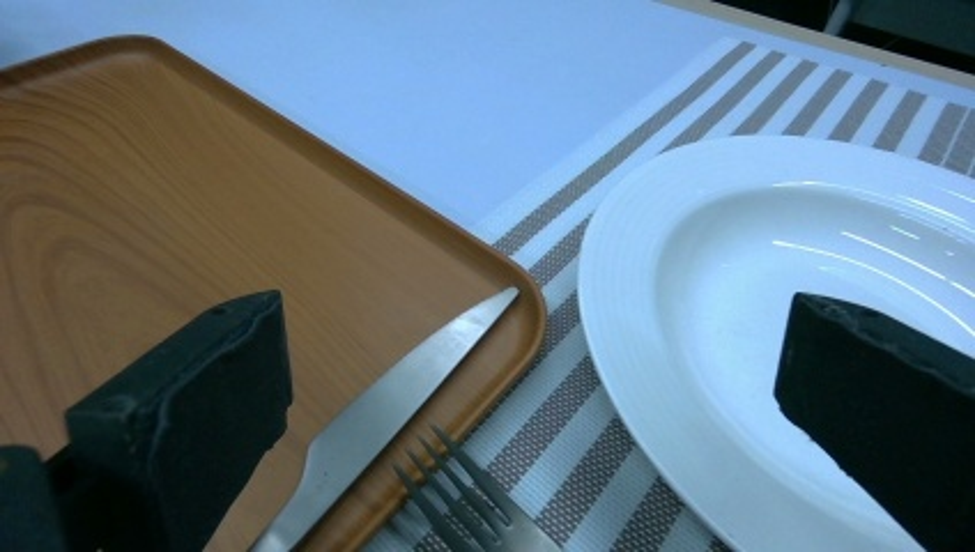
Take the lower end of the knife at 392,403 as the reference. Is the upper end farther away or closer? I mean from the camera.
farther away
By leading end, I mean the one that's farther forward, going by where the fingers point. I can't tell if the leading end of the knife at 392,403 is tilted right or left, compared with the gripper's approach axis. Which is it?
right
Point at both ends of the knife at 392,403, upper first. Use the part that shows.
507,282 and 253,550
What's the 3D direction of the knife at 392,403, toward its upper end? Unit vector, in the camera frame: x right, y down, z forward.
[0.61, -0.61, 0.51]
